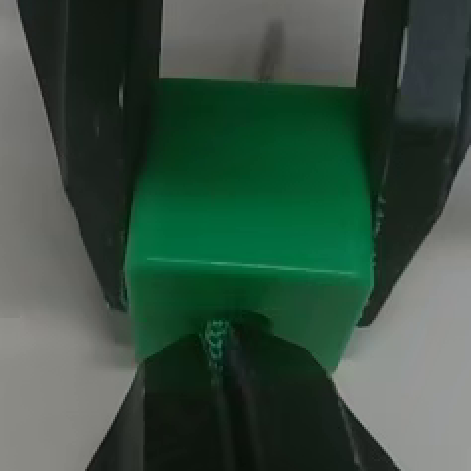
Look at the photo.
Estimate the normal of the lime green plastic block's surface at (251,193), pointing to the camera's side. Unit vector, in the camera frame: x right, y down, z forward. x=0.05, y=-0.56, z=-0.83
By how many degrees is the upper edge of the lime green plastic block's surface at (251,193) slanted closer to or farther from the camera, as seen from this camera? 37 degrees farther from the camera.
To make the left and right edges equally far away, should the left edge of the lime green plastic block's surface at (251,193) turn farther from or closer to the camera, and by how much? Turn it 5 degrees farther from the camera.
